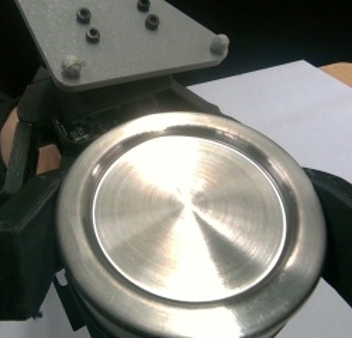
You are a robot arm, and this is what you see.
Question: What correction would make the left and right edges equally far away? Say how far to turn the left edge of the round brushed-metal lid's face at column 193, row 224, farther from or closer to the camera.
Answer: Turn it 7° farther from the camera.

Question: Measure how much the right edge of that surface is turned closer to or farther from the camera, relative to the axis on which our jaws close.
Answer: 1° closer to the camera.

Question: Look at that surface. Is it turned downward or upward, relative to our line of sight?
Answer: Upward.

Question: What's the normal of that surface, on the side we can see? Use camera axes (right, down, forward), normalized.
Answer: [0.06, -0.54, -0.84]

